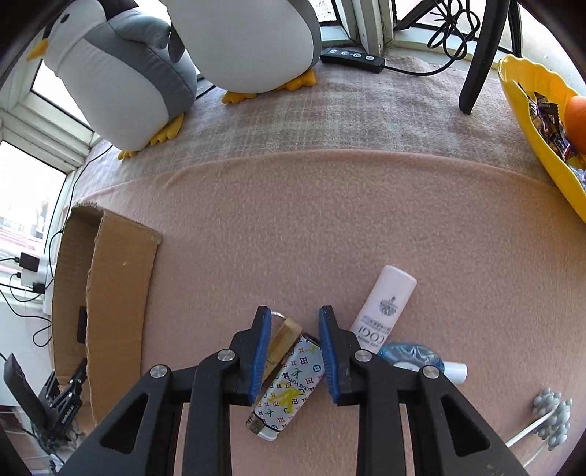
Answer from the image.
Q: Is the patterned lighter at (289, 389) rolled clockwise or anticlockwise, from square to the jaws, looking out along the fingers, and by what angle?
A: clockwise by 30°
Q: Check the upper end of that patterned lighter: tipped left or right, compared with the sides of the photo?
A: right
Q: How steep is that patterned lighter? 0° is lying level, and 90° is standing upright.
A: 9°
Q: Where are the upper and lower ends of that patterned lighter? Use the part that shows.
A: (317, 338) and (260, 437)
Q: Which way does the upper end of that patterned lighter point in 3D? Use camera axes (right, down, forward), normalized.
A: [0.45, -0.84, 0.29]
